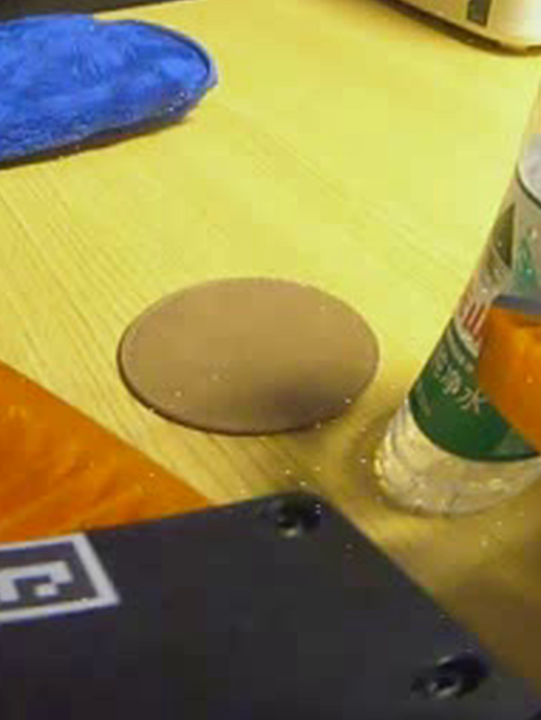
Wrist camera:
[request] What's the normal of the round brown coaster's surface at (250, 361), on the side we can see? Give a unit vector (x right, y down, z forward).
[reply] (0.16, -0.72, -0.68)
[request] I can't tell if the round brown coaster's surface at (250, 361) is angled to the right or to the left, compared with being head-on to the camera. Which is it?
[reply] right
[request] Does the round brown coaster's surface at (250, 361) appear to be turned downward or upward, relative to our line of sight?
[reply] up
